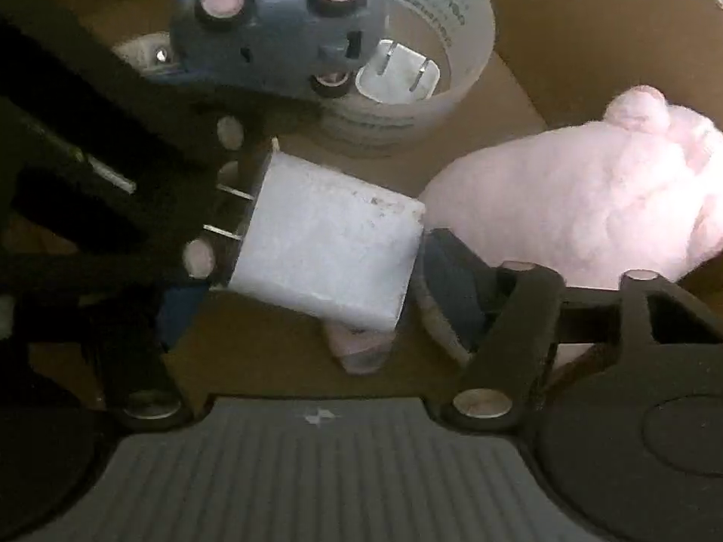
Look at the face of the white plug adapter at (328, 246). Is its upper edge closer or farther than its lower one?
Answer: farther
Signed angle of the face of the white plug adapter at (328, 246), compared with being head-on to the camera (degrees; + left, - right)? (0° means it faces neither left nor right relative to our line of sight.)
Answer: -8
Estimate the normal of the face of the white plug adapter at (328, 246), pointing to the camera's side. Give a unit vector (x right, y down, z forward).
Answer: x=0.19, y=-0.23, z=-0.95
